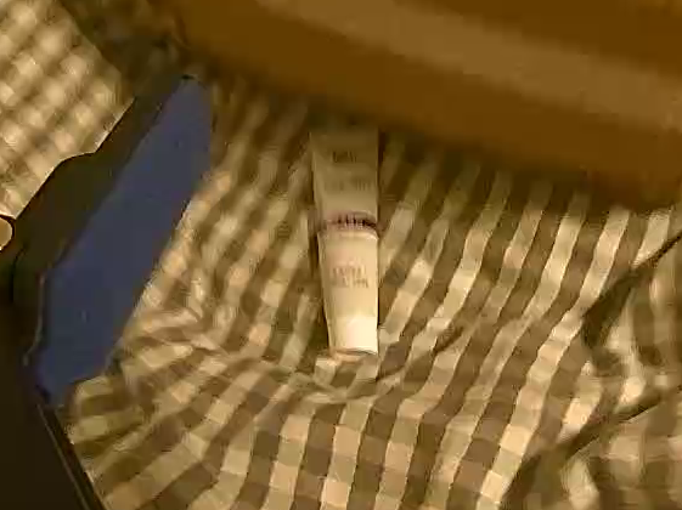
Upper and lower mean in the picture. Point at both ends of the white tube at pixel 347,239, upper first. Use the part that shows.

343,123 and 353,355

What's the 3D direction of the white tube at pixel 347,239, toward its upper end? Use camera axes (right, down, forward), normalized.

x=-0.02, y=-0.89, z=0.46

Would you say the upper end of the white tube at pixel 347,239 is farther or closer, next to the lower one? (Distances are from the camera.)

farther

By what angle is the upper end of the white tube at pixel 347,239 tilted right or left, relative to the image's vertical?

left by 3°

